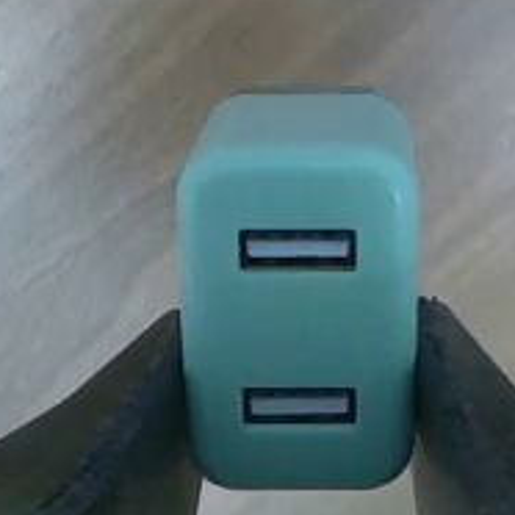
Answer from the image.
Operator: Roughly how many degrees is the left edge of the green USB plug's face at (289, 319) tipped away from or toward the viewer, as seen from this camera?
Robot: 2 deg away
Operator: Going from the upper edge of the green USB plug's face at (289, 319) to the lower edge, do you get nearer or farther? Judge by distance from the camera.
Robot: farther
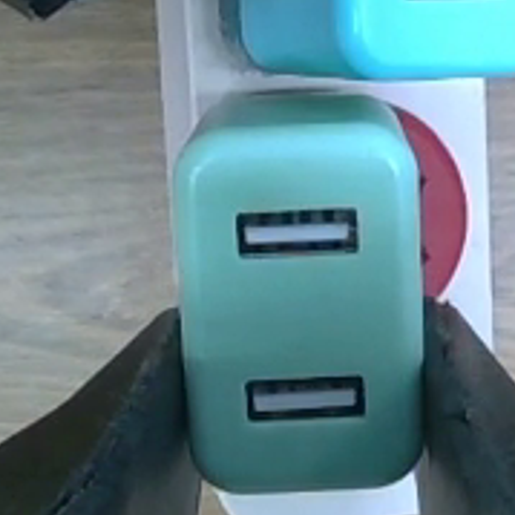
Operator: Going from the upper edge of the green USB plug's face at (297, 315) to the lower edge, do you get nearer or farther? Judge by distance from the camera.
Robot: farther
